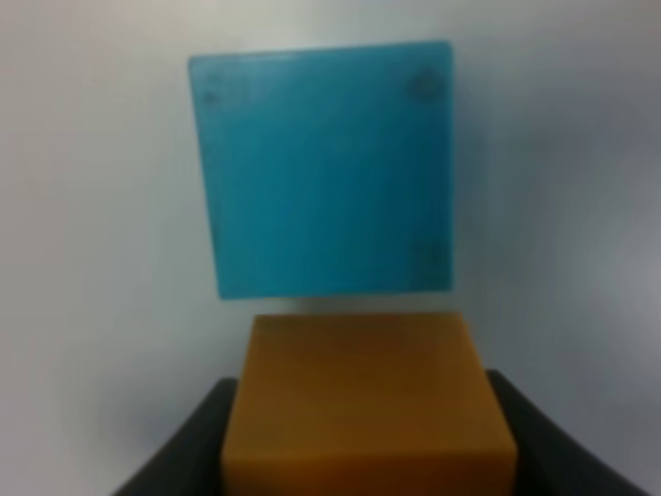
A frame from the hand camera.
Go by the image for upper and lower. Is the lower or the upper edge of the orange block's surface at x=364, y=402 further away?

Upper

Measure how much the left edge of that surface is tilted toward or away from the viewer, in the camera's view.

Toward by 2 degrees

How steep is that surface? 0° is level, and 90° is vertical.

81 degrees

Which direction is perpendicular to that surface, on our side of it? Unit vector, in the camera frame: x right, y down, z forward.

(0.00, -0.90, -0.44)

